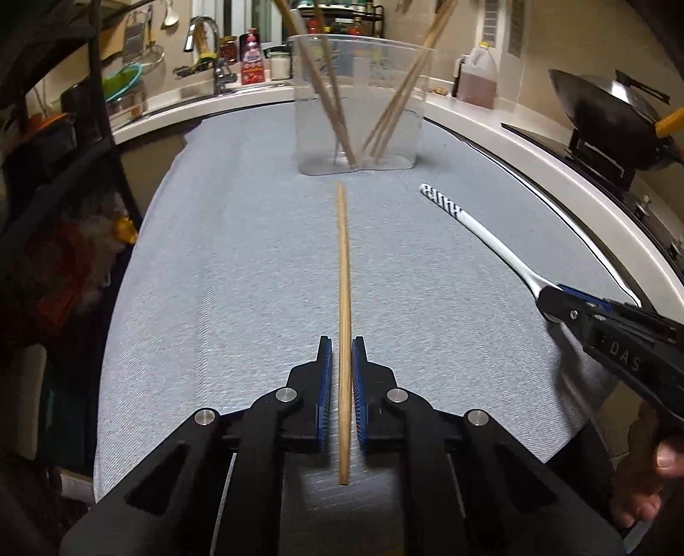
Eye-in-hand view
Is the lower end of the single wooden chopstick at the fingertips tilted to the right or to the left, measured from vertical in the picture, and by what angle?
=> 1 degree right
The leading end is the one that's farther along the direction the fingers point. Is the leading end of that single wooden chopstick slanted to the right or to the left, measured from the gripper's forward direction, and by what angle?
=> 0 degrees
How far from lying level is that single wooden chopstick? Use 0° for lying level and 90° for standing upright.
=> 1 degree
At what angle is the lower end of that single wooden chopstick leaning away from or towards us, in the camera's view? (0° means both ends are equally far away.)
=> 47 degrees towards
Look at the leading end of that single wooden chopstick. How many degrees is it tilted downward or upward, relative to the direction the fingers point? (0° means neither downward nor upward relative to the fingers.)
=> 30 degrees up
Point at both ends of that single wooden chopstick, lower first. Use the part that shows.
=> 346,485 and 342,184
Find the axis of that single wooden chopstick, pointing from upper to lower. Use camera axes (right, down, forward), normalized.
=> (0.00, 0.71, -0.70)
